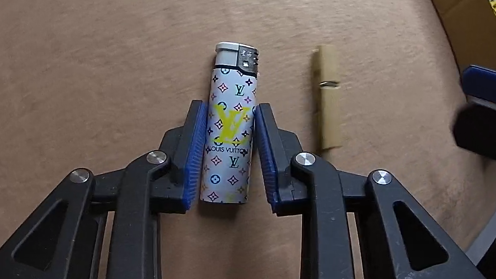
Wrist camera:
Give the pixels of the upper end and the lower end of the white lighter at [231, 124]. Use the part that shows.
[236, 42] and [226, 204]

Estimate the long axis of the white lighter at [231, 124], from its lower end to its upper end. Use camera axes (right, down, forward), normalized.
x=0.05, y=-1.00, z=0.03

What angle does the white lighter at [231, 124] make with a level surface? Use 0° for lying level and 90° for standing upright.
1°

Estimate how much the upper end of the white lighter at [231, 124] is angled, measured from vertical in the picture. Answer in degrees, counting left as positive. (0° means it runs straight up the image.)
-4

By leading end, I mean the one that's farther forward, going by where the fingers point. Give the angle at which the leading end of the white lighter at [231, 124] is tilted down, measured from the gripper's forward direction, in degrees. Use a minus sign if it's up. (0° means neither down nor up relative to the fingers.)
-52

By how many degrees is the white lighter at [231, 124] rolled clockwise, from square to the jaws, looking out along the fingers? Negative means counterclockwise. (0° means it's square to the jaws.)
4

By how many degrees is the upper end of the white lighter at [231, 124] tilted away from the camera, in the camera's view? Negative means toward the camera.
5

